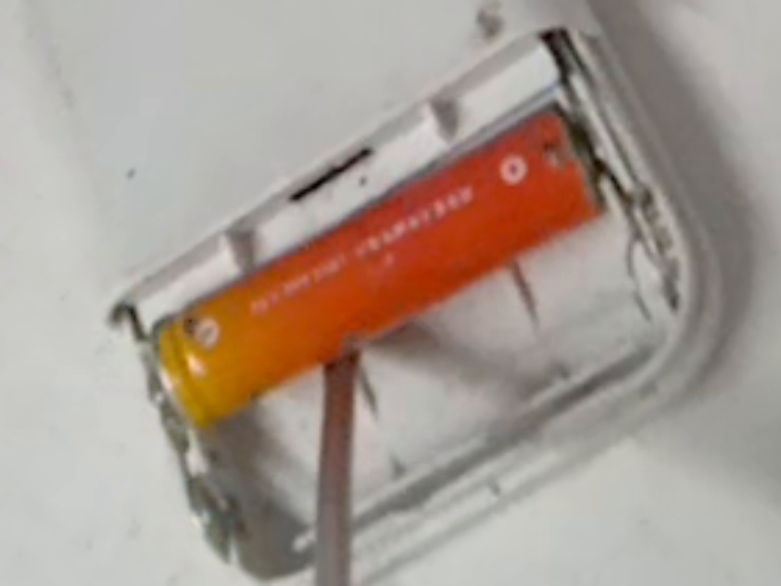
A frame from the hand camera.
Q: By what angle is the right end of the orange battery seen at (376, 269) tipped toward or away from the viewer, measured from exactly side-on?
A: 12° toward
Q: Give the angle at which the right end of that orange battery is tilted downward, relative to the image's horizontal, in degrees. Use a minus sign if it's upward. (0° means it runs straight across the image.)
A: -29
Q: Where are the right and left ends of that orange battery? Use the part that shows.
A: (583, 157) and (165, 385)
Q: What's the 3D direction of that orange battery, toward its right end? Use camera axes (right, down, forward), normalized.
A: x=0.87, y=-0.44, z=-0.21
